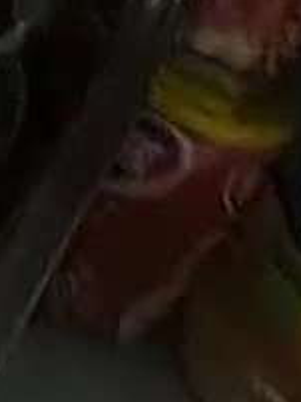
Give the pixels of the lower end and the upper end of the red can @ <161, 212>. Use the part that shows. <85, 337> and <237, 87>
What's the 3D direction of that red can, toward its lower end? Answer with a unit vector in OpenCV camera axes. x=-0.43, y=0.73, z=0.53
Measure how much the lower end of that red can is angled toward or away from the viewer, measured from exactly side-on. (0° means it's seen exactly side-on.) 33° away from the viewer
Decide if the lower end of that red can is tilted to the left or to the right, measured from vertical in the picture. to the left
